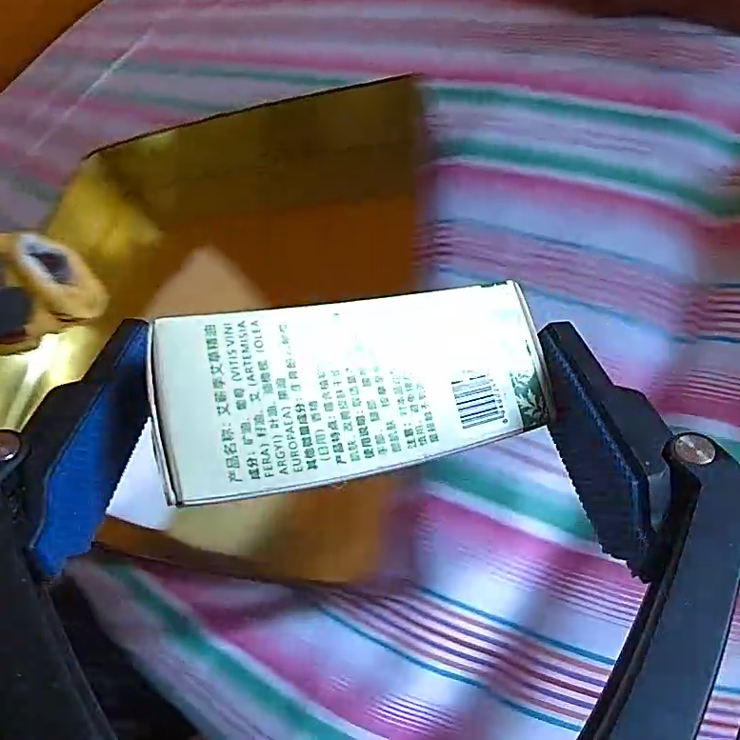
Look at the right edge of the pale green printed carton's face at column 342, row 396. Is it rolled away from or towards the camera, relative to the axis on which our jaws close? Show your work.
Normal (right, down, forward): (0.28, -0.32, -0.90)
Line between the fingertips: (1.00, -0.01, 0.05)
Result: Away from the camera.
